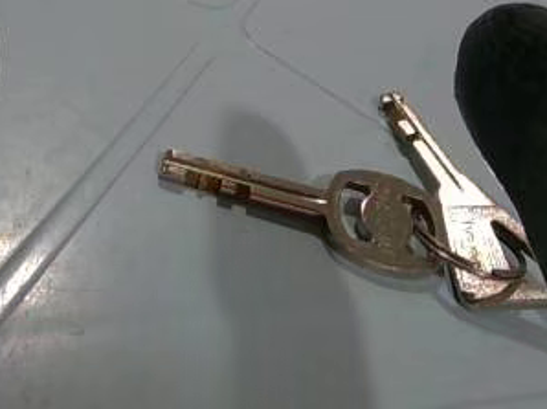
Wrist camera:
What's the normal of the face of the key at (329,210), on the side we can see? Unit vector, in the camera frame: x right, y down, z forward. (0.29, -0.51, -0.81)
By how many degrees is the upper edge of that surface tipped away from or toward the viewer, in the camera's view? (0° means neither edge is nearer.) 32° away from the viewer.
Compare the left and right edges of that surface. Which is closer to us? The left edge.
